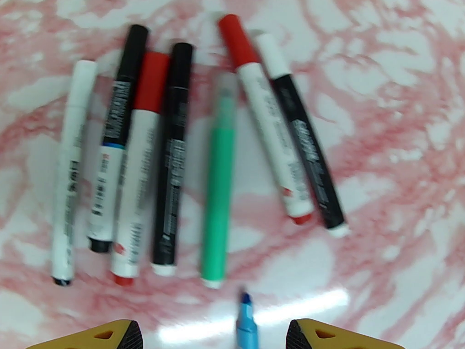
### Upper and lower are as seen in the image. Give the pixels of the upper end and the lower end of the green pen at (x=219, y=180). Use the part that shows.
(x=227, y=72) and (x=211, y=288)

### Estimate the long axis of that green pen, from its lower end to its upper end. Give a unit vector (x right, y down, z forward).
[0.07, -1.00, 0.06]

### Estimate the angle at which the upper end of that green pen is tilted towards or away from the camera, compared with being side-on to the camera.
2 deg away

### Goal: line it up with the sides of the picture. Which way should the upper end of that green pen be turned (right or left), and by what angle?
Turn it 4 deg left

